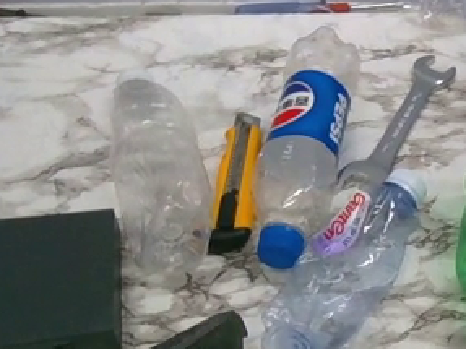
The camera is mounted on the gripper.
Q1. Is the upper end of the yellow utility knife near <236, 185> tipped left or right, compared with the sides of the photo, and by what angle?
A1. 9 degrees right

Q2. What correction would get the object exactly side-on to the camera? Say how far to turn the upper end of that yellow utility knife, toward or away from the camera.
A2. turn it 44 degrees toward the camera

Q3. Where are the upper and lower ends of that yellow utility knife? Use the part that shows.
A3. <247, 114> and <226, 256>

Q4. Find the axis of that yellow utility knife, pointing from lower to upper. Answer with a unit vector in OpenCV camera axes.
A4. [0.12, -0.70, 0.70]

